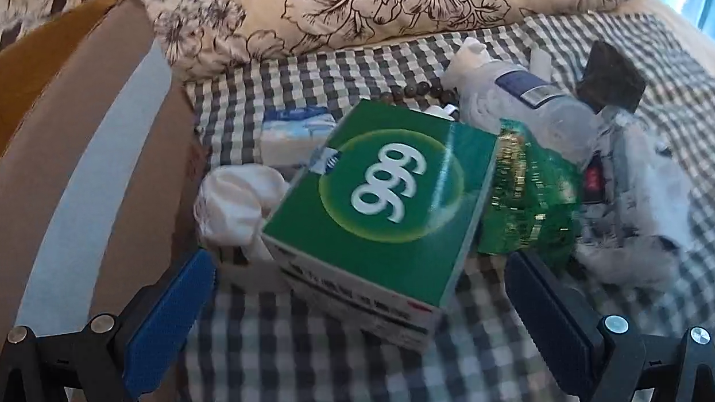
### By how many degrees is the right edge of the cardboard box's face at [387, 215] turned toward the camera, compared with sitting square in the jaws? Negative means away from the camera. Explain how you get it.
Normal (right, down, forward): (-0.08, -0.57, -0.82)
Line between the fingertips: (1.00, 0.00, 0.01)
Result: 5

